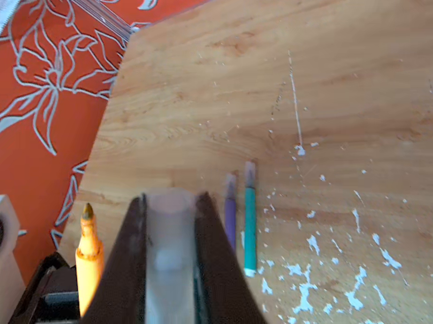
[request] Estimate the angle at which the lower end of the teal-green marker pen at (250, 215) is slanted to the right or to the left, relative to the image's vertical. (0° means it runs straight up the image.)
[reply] 0°
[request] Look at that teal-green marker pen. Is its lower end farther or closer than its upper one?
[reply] Closer
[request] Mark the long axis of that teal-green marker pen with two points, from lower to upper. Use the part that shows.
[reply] (250, 277) and (250, 161)
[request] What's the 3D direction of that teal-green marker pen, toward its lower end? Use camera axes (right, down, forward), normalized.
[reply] [-0.09, 0.94, -0.33]
